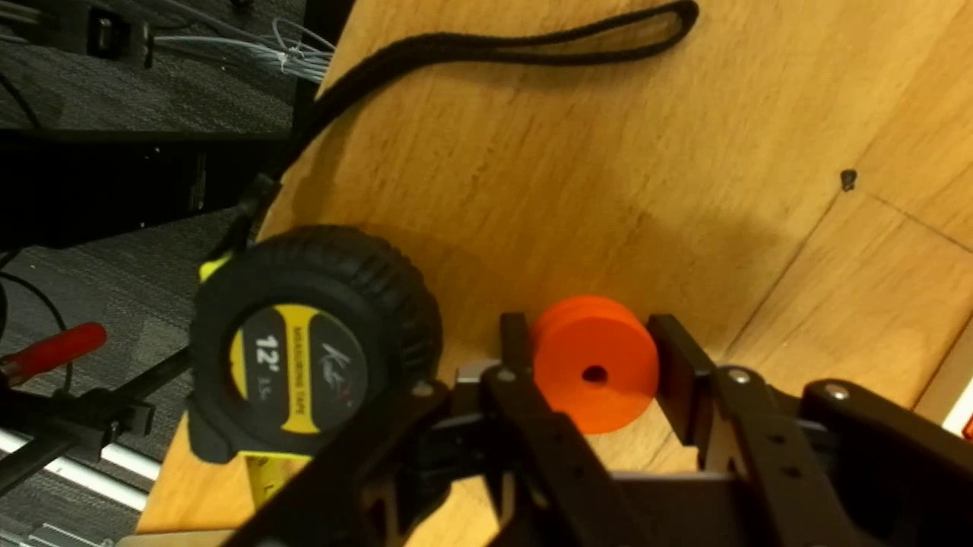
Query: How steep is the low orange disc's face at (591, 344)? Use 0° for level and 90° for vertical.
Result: 1°
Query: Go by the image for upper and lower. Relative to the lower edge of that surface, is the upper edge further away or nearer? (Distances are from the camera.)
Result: nearer
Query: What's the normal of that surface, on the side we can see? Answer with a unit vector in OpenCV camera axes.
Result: (-0.01, 0.25, -0.97)
